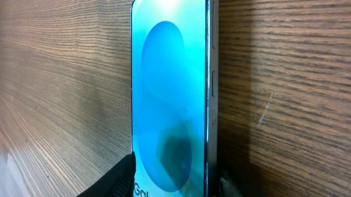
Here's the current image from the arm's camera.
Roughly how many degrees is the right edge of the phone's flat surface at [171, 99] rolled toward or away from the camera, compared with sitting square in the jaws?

toward by 44 degrees

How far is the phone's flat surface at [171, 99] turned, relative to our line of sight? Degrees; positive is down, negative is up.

2

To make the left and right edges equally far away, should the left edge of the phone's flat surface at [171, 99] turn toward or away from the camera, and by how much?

turn it toward the camera by 45 degrees

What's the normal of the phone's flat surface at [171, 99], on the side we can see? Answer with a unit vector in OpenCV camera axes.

[-0.69, 0.02, -0.72]

